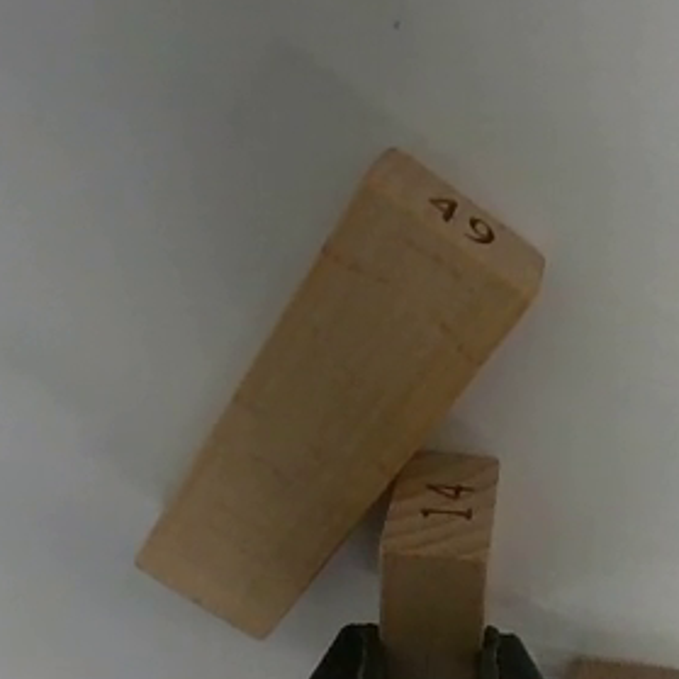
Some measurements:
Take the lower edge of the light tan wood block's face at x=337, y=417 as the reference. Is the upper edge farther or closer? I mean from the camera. closer
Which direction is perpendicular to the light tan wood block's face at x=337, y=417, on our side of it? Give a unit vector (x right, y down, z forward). [-0.27, 0.41, -0.87]
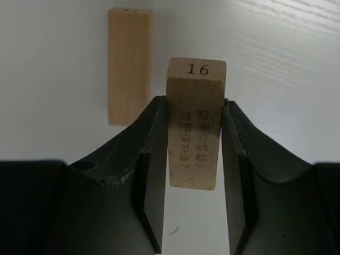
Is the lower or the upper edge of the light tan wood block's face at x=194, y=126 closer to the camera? upper
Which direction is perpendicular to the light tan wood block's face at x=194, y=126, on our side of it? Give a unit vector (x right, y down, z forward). [-0.15, 0.60, -0.79]
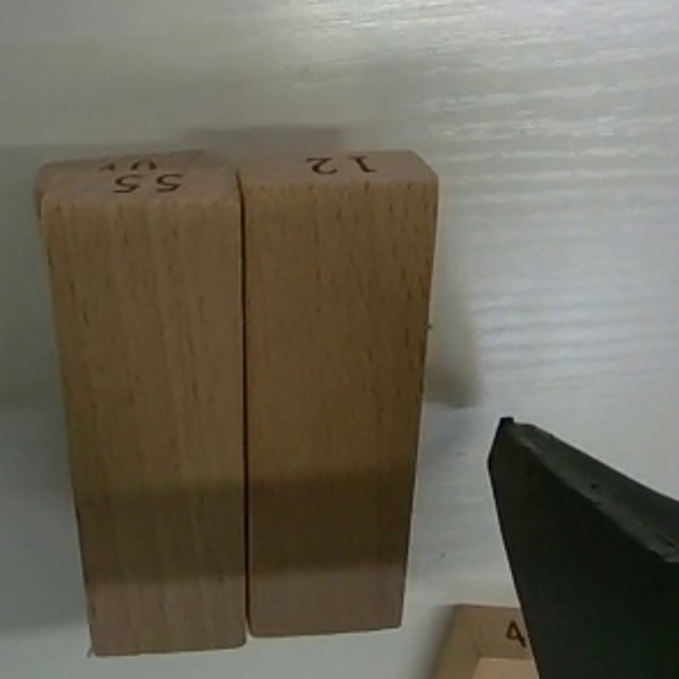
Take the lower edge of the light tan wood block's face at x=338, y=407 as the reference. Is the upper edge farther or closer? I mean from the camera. closer
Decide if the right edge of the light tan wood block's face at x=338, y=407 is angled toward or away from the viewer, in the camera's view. away
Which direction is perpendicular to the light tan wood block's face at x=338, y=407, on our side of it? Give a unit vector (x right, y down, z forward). [0.14, 0.45, -0.88]
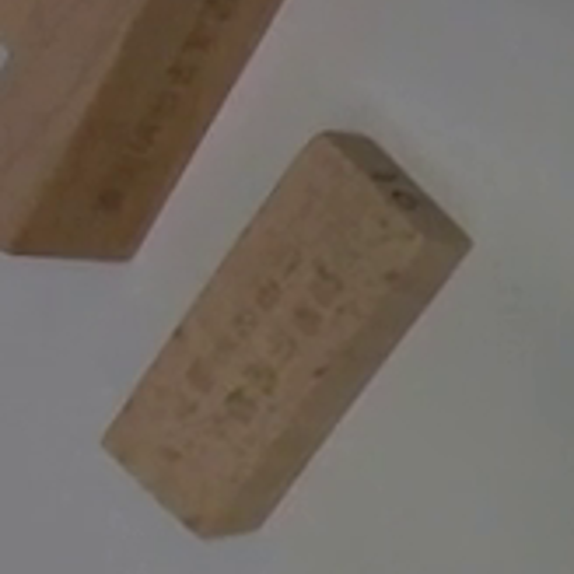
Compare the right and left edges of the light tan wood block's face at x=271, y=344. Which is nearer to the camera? right
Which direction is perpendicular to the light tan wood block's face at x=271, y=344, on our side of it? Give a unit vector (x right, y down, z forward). [-0.61, 0.04, -0.79]
